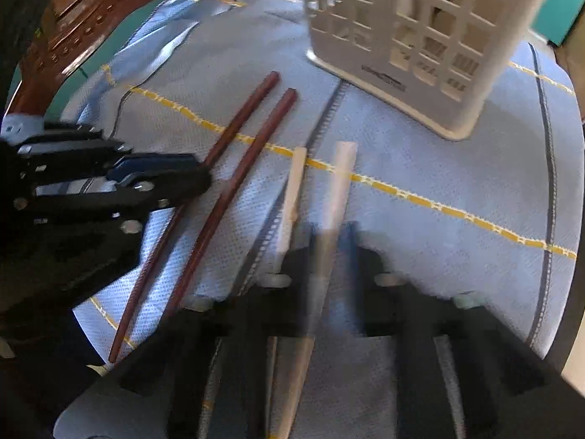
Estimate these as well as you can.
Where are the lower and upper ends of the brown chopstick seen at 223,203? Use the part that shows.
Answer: 166,321 and 294,89
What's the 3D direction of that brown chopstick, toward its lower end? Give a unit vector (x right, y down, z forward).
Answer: x=-0.44, y=0.88, z=-0.15
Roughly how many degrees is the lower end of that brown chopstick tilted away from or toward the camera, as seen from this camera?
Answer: toward the camera by 6°
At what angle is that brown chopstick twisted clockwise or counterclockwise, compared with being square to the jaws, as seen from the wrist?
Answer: clockwise by 30°
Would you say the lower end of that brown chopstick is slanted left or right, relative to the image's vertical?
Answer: left
